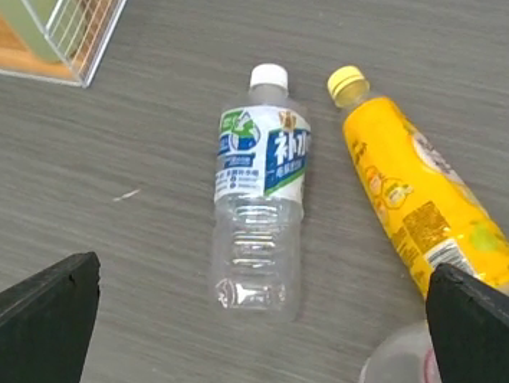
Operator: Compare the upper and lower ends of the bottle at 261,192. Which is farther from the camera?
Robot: Upper
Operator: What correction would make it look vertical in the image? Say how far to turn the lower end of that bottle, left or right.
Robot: Turn it right by 6 degrees
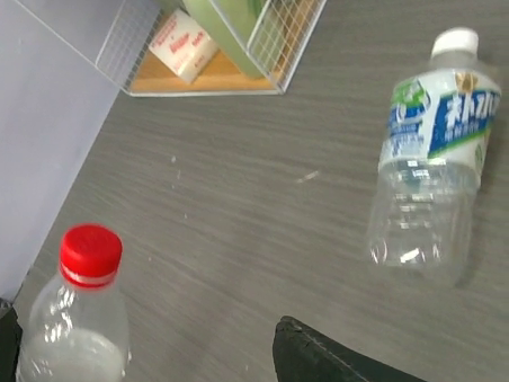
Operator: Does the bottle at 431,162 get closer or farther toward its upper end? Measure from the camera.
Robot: Farther
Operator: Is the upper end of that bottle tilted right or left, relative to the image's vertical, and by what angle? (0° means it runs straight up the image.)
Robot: Right by 12 degrees
